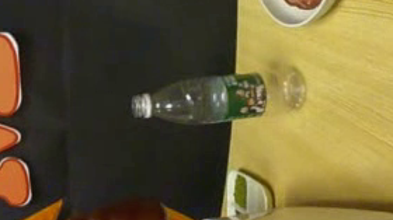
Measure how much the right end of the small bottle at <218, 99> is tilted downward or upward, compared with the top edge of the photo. Up by 7 degrees.
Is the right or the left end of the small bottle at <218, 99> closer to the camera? Left.
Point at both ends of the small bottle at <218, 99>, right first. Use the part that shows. <305, 88> and <131, 108>
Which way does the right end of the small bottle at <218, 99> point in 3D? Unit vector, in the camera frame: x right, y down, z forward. [0.95, -0.11, 0.27]
